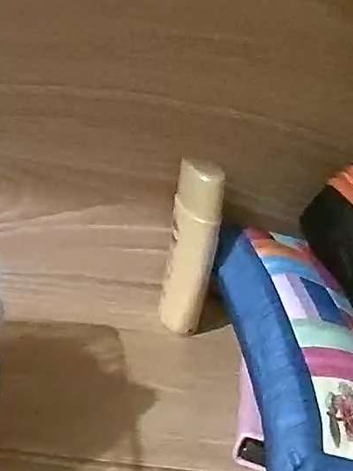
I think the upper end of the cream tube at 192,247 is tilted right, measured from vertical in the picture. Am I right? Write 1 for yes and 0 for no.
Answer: 1
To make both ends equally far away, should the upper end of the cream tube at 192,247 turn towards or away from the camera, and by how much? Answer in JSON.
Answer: {"turn": "away", "degrees": 26}
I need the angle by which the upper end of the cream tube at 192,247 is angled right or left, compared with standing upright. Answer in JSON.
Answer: {"direction": "none", "degrees": 0}
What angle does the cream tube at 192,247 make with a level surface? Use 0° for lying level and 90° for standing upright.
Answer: 89 deg
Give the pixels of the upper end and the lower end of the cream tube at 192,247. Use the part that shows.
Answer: 203,161 and 174,333
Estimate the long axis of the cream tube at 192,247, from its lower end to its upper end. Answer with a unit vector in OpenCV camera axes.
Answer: x=0.18, y=-0.89, z=-0.42
